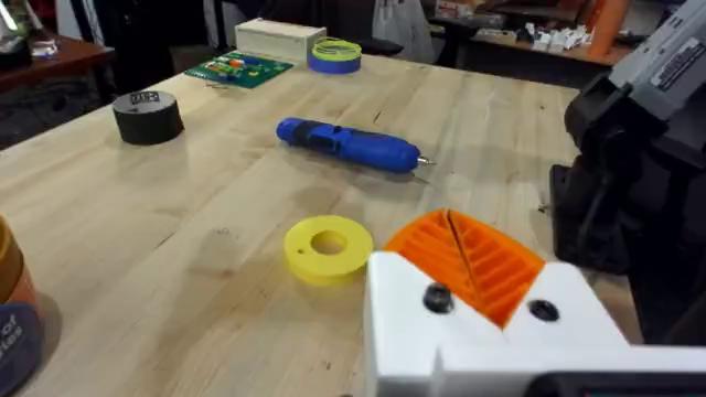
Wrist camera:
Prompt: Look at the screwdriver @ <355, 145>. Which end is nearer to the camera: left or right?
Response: the right end

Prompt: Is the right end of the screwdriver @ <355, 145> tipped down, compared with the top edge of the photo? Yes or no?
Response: yes

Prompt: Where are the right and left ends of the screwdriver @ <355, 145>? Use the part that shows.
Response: <432, 164> and <277, 126>

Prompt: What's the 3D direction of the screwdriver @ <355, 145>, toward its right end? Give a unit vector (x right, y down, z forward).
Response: (0.91, 0.26, -0.31)

